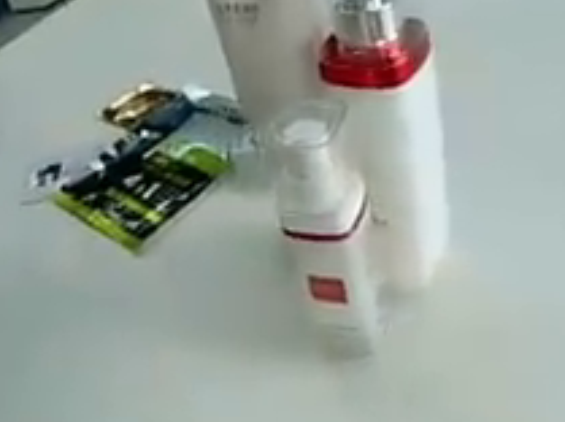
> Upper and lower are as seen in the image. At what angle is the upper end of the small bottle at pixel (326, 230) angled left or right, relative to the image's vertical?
14 degrees left
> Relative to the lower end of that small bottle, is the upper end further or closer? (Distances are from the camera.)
closer
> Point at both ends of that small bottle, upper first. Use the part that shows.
(294, 105) and (358, 355)
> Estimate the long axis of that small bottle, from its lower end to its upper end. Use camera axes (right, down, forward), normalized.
(-0.23, -0.79, -0.57)
